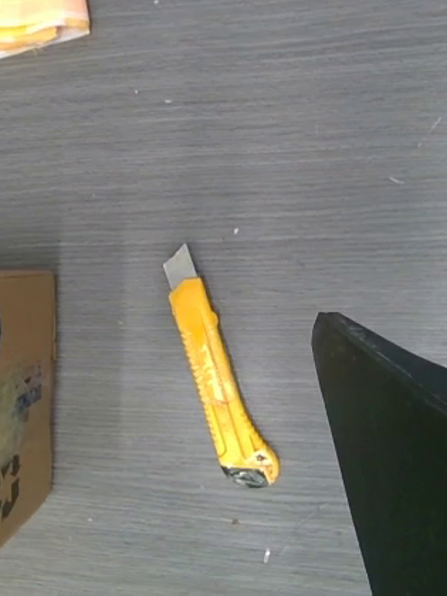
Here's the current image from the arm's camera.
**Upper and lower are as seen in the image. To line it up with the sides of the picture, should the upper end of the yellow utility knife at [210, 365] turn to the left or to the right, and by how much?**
turn it 19 deg to the right

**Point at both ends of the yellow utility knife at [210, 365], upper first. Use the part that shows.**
[170, 249] and [253, 490]

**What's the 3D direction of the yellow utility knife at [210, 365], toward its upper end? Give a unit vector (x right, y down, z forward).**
x=-0.33, y=-0.95, z=-0.01

